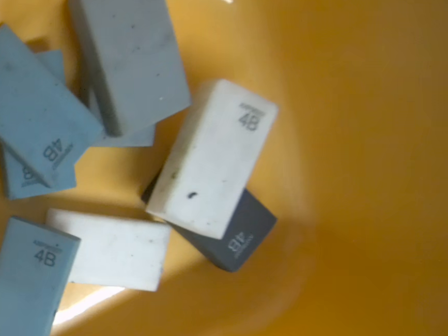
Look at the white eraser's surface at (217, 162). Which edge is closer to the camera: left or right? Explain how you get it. Normal (right, down, forward): (0.66, 0.05, -0.75)
Result: left
